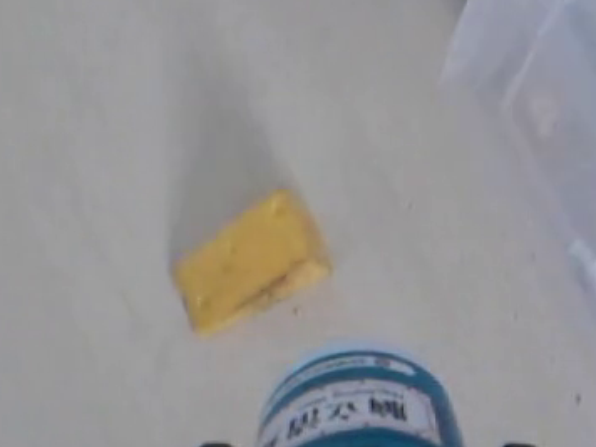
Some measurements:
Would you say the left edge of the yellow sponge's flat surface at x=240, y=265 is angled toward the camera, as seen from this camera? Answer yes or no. No
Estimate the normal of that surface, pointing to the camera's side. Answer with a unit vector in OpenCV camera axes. x=-0.56, y=-0.08, z=-0.82
